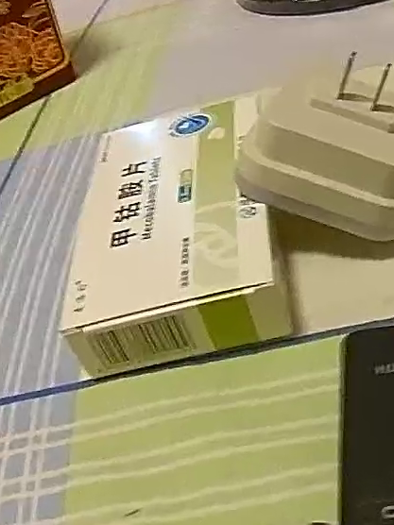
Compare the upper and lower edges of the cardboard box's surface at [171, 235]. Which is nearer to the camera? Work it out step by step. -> Normal (right, down, forward): (-0.29, -0.72, -0.63)
Result: lower
